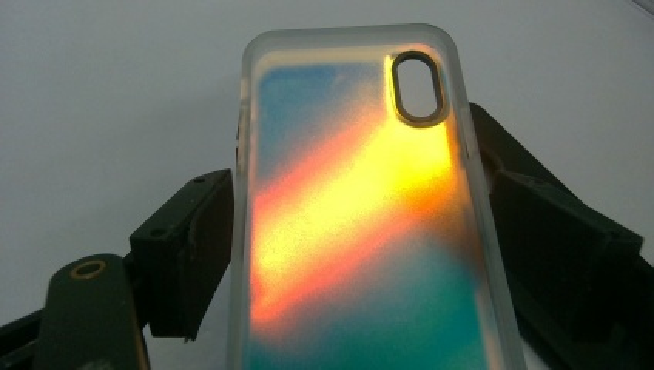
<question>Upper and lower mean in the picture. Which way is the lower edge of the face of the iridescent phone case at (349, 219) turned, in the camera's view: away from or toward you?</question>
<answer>Toward</answer>
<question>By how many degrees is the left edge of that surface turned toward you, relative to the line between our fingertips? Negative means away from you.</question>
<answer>-2</answer>
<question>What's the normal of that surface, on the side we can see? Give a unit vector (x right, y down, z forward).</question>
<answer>(-0.04, -0.27, -0.96)</answer>
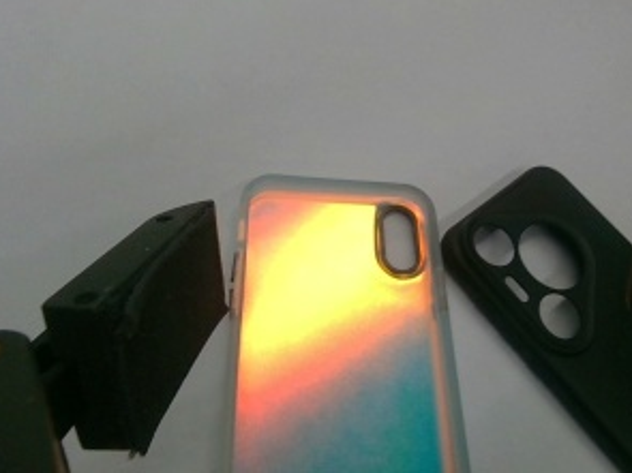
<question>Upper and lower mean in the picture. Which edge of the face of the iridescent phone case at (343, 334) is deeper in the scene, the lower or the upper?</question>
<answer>Upper</answer>
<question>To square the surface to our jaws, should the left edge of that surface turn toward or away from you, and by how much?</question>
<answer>Turn it away from me by 13°</answer>
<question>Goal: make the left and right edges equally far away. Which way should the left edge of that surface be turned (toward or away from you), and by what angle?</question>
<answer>Turn it away from me by 10°</answer>
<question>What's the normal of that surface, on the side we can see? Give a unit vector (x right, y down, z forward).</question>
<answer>(0.12, -0.44, -0.89)</answer>
